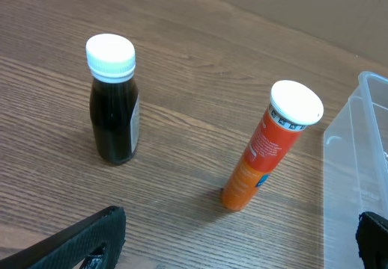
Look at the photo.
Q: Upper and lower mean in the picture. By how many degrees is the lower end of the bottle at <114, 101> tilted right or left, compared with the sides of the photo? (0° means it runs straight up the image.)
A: 6° right.
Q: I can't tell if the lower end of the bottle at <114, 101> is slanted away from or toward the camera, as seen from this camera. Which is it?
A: Away from the camera.
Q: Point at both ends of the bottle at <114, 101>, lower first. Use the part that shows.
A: <120, 163> and <107, 34>
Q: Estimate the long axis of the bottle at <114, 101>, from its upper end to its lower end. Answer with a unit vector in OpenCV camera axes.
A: x=-0.12, y=0.74, z=0.67
